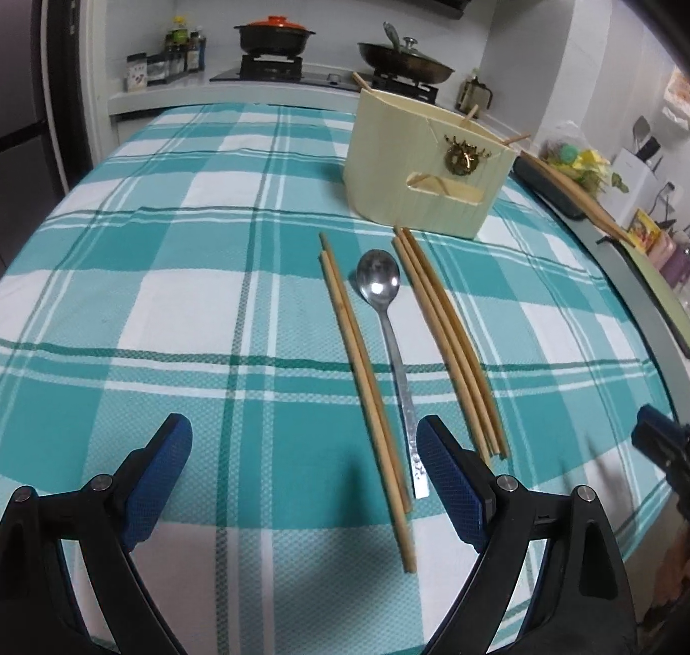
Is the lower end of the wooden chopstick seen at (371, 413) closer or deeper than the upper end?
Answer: Closer.
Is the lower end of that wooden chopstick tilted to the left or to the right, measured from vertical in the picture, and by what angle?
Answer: To the right by 16°.
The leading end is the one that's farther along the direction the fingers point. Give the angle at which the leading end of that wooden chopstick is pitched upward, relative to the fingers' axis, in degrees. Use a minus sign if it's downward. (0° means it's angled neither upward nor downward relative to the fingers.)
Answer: 38
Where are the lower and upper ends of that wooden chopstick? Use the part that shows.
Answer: (411, 573) and (321, 252)
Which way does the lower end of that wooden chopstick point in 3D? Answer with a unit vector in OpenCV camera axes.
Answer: x=0.24, y=0.78, z=-0.57
